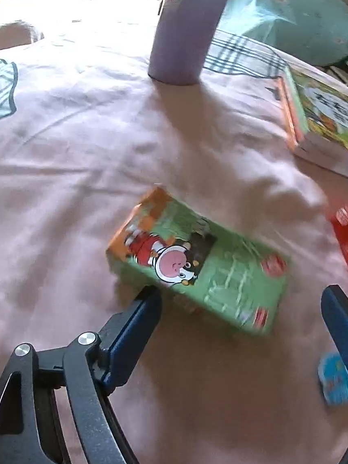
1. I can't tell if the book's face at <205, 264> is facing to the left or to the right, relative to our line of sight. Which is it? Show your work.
Normal (right, down, forward): (0.13, -0.47, -0.87)
Result: To the right
